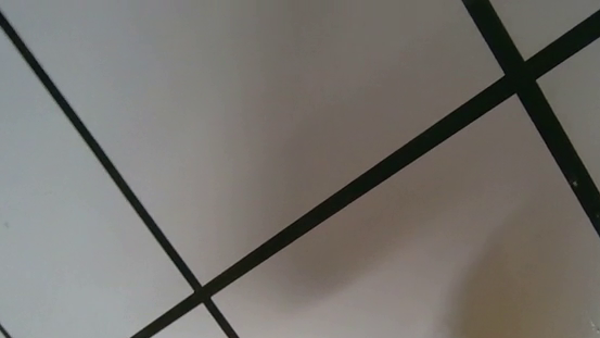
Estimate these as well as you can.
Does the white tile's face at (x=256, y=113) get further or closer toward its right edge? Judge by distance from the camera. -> Closer
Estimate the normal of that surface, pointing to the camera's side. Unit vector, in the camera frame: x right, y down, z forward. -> (-0.42, 0.16, -0.89)
